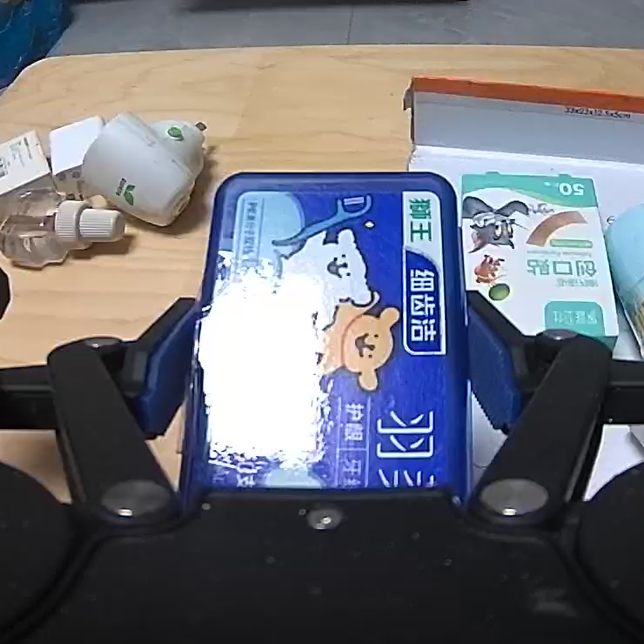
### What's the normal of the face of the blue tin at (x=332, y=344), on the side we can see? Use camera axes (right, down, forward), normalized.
[-0.05, -0.36, -0.93]

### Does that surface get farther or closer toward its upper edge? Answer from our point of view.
Farther

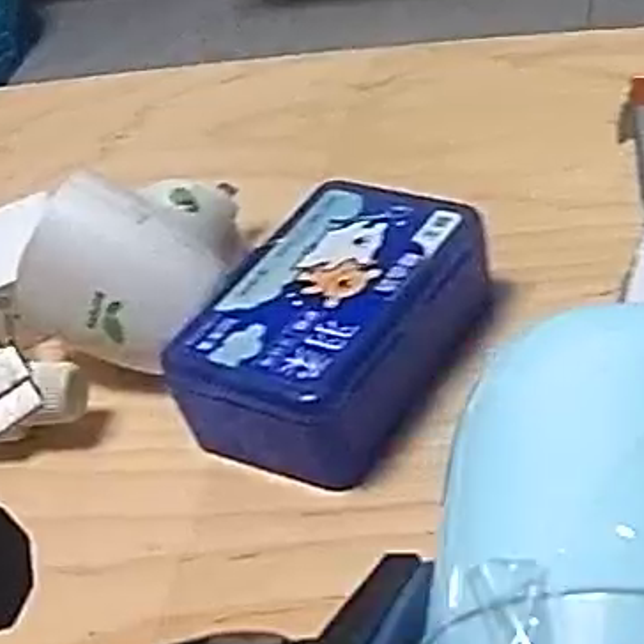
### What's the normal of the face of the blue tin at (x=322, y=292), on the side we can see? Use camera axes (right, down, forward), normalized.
[-0.23, -0.75, -0.61]

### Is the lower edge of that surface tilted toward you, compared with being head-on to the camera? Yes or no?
Yes

